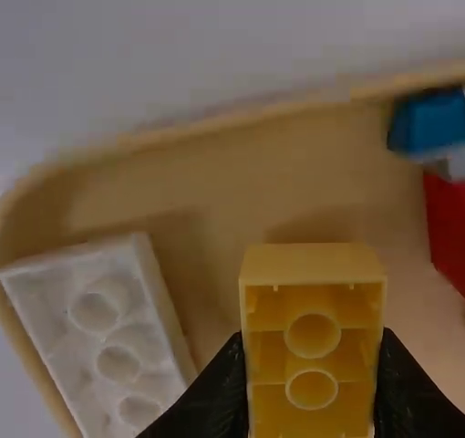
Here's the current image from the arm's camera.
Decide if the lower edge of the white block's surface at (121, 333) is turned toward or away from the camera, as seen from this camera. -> away
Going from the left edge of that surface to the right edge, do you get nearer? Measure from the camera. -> yes
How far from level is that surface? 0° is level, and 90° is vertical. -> 2 degrees
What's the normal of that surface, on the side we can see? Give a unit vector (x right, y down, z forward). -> x=-0.07, y=0.29, z=-0.96
